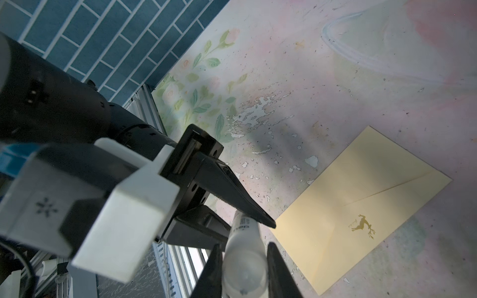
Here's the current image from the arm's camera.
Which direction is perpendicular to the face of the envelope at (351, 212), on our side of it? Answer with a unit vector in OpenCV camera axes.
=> [-0.45, -0.27, -0.85]
